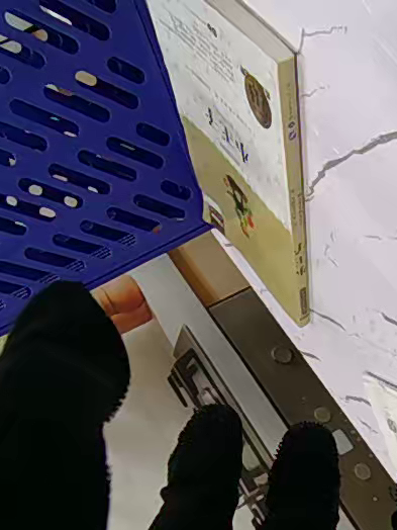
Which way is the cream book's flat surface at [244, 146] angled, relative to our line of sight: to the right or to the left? left
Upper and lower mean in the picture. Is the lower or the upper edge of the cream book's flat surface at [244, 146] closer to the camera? upper
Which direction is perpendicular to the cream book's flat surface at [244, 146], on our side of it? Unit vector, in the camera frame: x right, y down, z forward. (-0.87, 0.47, -0.16)
